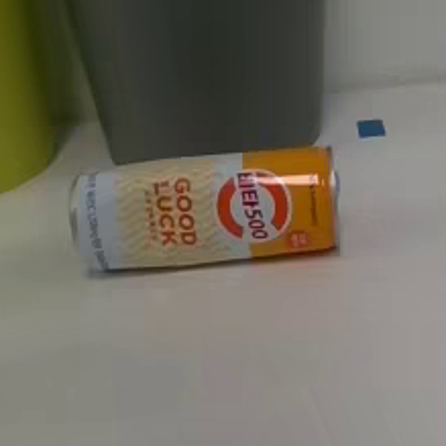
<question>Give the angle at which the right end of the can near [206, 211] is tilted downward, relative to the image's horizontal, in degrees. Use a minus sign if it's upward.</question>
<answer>-8</answer>
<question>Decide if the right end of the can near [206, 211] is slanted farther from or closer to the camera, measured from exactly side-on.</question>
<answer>closer to the camera</answer>
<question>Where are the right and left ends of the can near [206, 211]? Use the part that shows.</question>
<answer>[338, 192] and [72, 231]</answer>
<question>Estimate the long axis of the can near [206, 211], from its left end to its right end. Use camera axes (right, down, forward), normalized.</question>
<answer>[0.98, -0.14, -0.13]</answer>
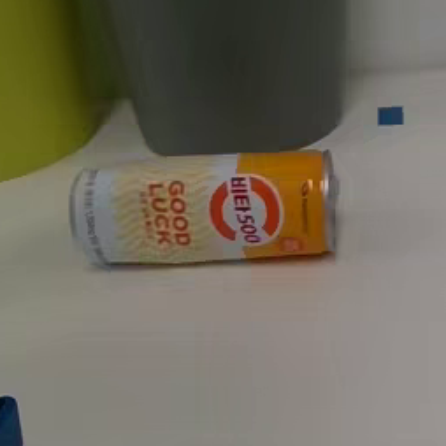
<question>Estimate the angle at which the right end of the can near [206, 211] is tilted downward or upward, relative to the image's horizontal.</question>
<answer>3 degrees upward</answer>
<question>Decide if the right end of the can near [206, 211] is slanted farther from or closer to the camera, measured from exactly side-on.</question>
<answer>closer to the camera</answer>
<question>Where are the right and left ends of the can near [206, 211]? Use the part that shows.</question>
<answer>[337, 204] and [70, 217]</answer>
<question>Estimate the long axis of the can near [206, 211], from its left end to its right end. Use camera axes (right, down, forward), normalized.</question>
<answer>[0.97, -0.04, -0.24]</answer>
